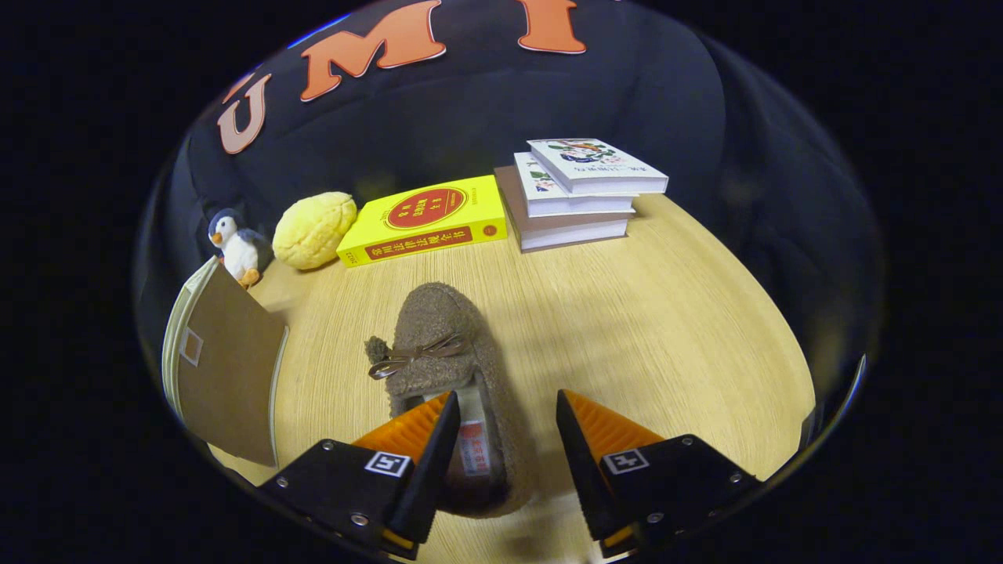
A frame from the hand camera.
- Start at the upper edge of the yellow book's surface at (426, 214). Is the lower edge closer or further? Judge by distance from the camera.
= Closer
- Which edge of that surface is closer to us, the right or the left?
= Right
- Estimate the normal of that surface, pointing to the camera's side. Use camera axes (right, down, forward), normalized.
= x=-0.12, y=-0.65, z=-0.75
